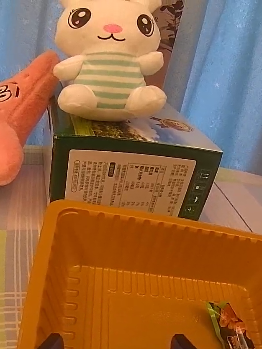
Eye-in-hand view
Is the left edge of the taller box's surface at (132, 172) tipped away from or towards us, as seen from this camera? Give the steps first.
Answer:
Normal (right, down, forward): x=0.25, y=0.46, z=-0.85
Result: Towards
